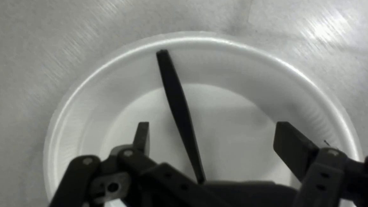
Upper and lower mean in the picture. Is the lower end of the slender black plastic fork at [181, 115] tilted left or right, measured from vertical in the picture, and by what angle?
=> Right by 17°
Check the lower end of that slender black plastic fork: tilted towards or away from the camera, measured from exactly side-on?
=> Away
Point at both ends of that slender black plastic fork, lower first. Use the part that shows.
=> [202, 183] and [161, 50]
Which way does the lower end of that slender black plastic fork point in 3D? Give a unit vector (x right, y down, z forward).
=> [0.26, 0.90, 0.36]
